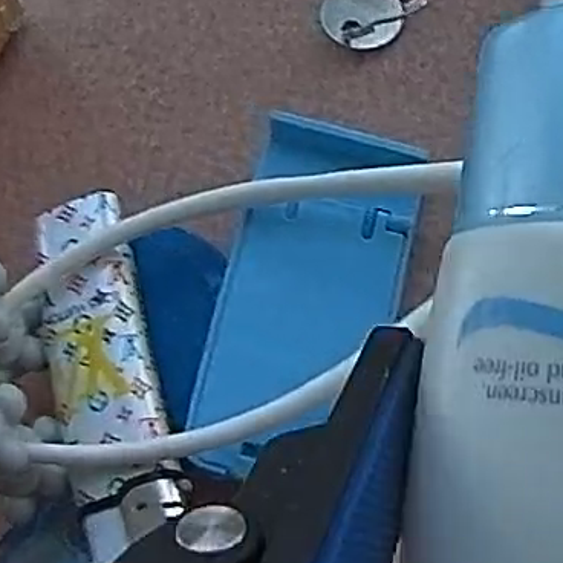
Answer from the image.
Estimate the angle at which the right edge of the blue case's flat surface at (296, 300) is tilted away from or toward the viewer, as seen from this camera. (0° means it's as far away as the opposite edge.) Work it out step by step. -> Normal (right, down, forward): (0.02, -0.38, -0.92)
Result: away from the viewer by 2 deg
